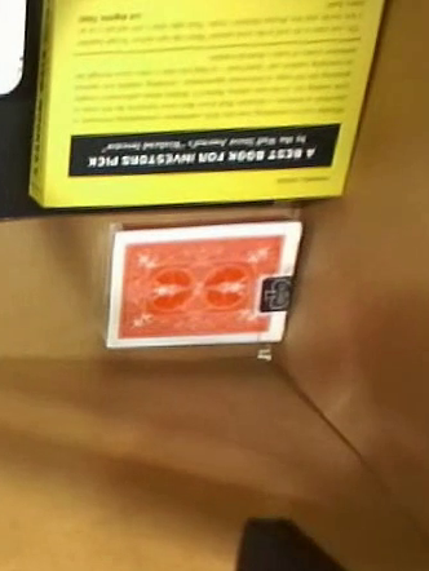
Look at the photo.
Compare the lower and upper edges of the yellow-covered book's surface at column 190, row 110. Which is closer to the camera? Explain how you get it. Normal (right, down, forward): (0.24, 0.33, -0.91)
Result: Upper.
